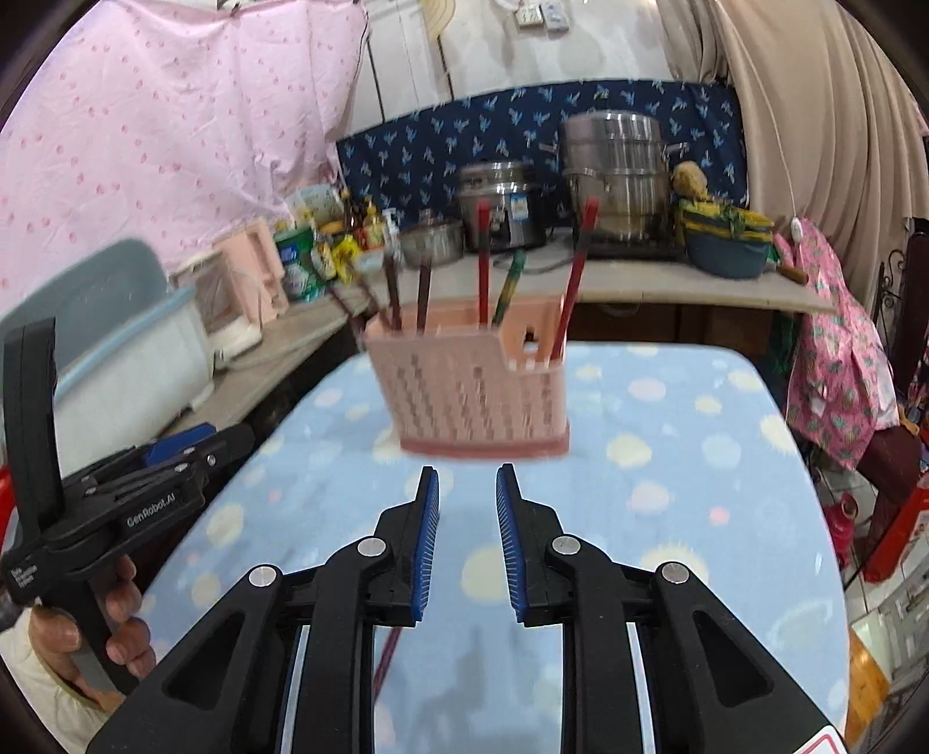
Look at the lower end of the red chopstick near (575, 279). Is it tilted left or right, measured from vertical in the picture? left
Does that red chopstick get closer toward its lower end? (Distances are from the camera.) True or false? false
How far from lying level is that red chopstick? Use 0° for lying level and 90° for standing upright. 71 degrees
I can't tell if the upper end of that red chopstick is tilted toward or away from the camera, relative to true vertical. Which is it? toward the camera
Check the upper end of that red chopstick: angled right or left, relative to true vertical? right
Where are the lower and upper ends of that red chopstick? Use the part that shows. (553, 361) and (593, 197)
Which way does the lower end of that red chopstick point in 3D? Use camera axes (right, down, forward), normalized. [-0.04, 0.70, 0.71]
